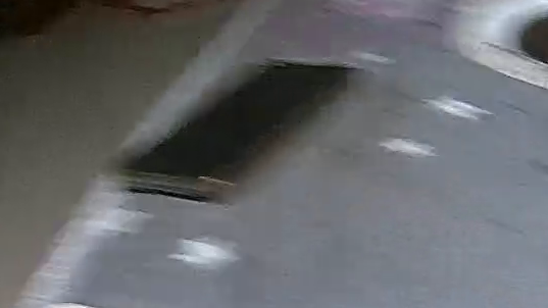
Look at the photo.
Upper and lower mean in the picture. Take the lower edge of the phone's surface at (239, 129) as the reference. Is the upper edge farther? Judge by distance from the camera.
yes

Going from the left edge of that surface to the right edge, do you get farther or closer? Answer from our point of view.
closer

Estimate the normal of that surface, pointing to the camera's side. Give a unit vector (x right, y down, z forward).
[-0.14, -0.90, -0.42]

